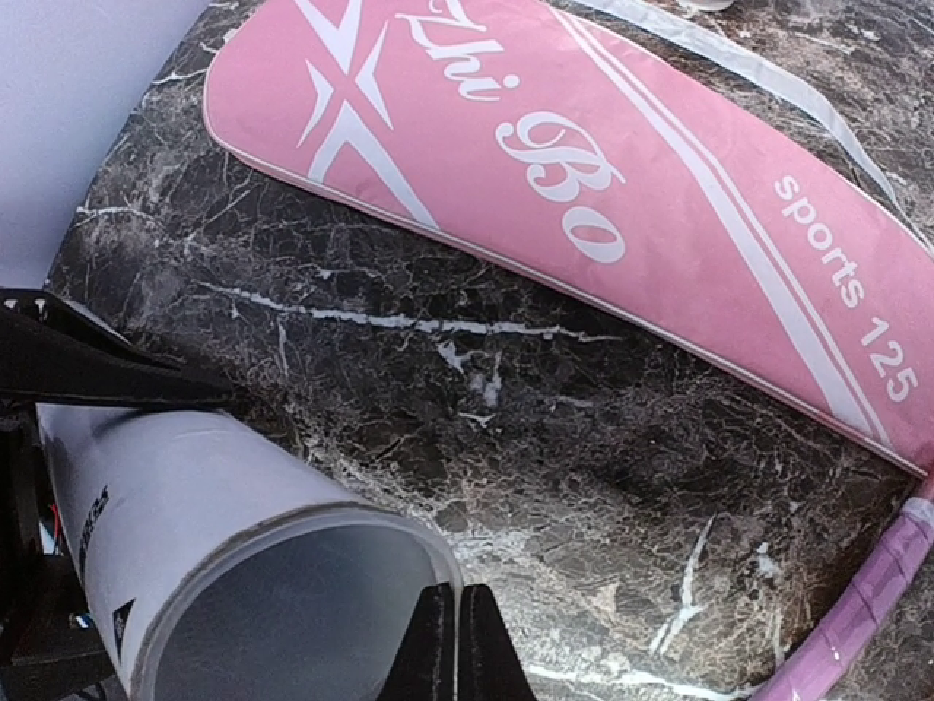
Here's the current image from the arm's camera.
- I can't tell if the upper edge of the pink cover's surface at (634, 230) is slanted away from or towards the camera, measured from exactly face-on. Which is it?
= away
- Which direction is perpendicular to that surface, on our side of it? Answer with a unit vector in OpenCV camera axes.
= (-0.28, -0.19, -0.94)
